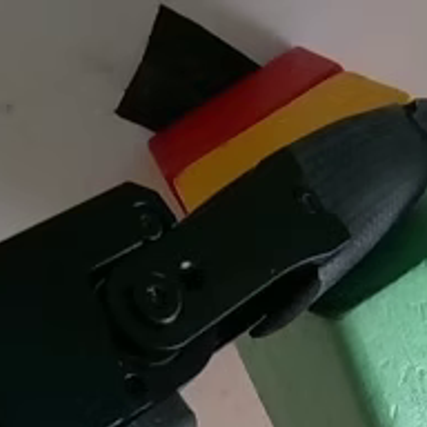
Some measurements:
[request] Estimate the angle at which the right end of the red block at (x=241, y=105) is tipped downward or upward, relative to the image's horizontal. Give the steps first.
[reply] Ends: right (x=332, y=49); left (x=154, y=160)
Result: upward by 32°
